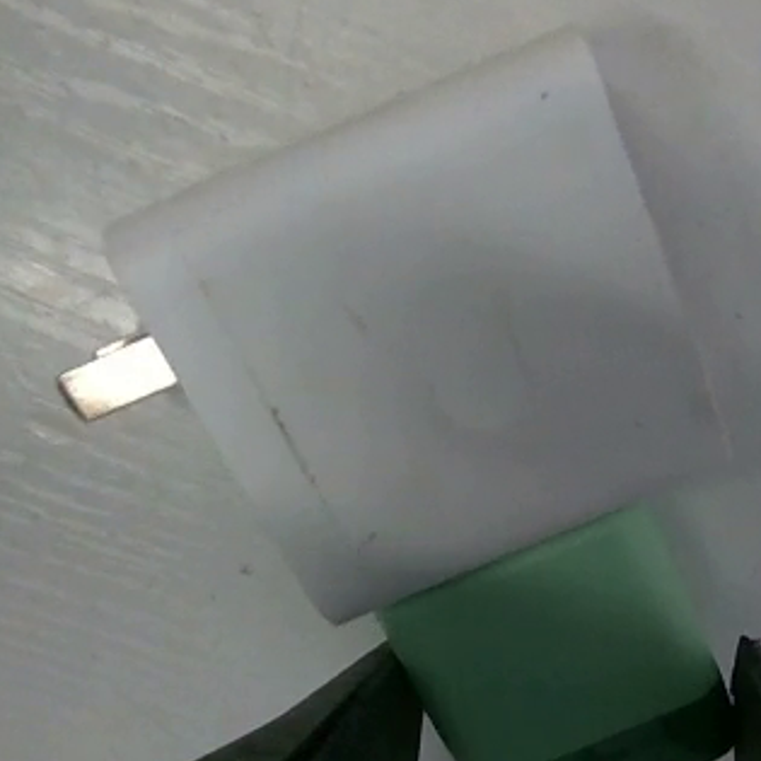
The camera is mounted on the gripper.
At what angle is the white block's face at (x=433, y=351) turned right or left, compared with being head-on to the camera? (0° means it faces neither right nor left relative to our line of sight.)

Left by 1 degree.

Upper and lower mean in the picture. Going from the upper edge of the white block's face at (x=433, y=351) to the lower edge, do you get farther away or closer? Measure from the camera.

Farther away.

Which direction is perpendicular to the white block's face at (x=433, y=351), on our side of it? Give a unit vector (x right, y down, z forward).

(-0.06, 0.28, -0.96)

